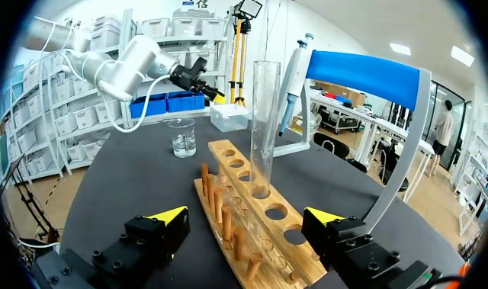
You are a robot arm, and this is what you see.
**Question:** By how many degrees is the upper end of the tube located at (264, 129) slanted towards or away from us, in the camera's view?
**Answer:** towards by 24 deg

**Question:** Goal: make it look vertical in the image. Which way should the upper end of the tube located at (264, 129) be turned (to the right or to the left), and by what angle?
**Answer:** turn it left by 5 deg

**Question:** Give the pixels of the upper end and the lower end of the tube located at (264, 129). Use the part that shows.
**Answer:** (269, 61) and (257, 198)

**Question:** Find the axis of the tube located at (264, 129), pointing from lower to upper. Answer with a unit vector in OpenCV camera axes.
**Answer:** x=0.03, y=-0.90, z=-0.43

